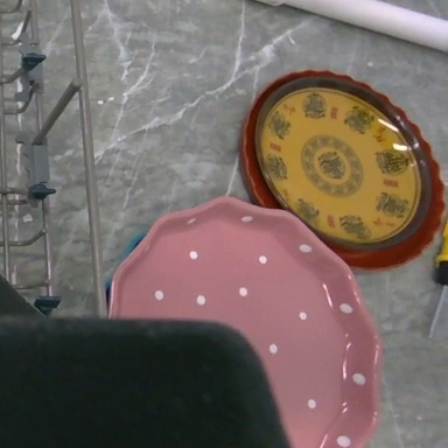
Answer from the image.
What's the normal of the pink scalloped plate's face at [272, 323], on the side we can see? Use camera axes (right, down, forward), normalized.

[0.53, -0.15, -0.84]

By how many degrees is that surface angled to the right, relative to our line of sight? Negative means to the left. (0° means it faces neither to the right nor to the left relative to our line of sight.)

36

